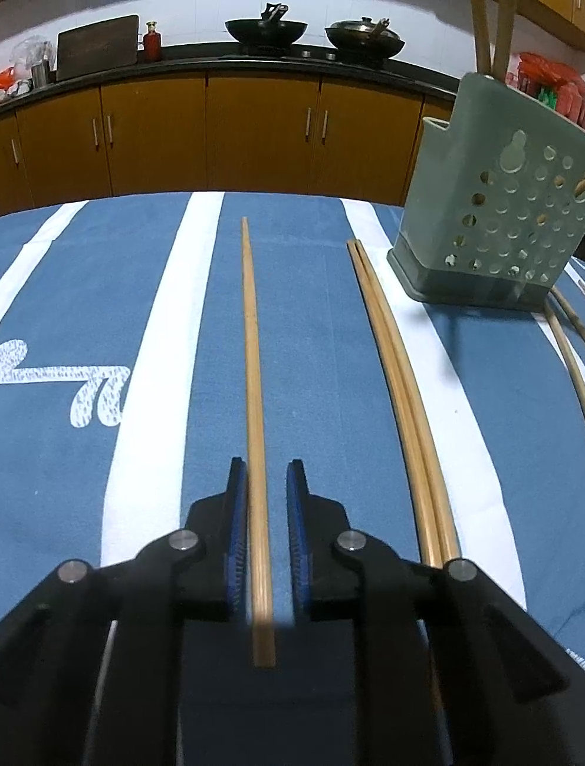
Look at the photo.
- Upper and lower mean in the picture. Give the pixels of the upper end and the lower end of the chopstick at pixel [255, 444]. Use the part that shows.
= [247, 217] and [267, 667]
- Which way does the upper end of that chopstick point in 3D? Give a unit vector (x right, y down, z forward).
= x=-0.10, y=-0.77, z=0.62
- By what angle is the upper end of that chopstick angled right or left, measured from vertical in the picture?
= left by 3 deg
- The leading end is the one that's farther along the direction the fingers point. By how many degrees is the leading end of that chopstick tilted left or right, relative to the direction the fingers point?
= left by 4 deg
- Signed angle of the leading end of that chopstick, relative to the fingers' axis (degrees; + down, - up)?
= -36
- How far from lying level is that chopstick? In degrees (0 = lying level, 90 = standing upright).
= 1 deg
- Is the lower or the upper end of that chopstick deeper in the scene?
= the upper end
